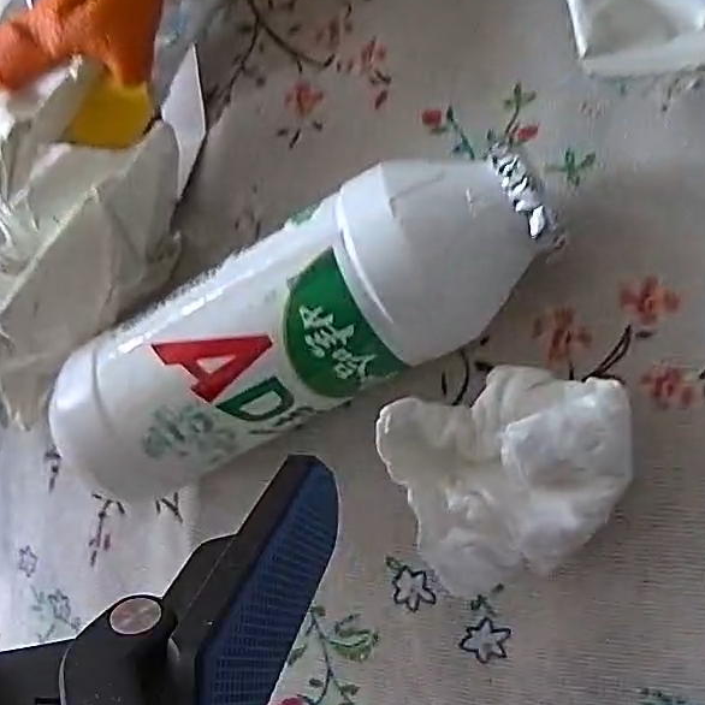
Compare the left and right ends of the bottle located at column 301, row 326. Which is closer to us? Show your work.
Ends: right column 543, row 191; left column 67, row 466
Axis, left to right (right, down, forward): x=0.84, y=-0.46, z=-0.30
Result: Right
